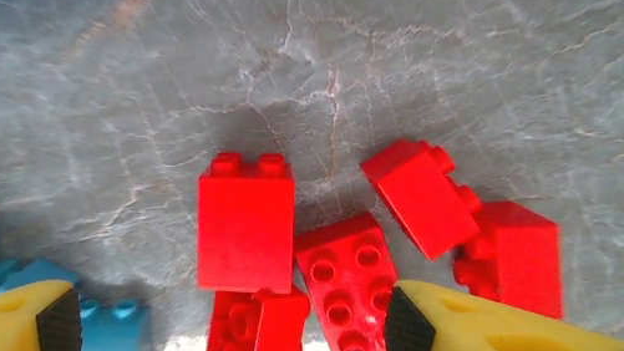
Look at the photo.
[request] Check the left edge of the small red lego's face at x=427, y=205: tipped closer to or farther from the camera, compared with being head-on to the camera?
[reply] closer
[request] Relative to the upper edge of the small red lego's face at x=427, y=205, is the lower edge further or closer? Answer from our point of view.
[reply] further
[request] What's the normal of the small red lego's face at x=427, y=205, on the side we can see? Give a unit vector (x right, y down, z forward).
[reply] [0.09, 0.18, -0.98]
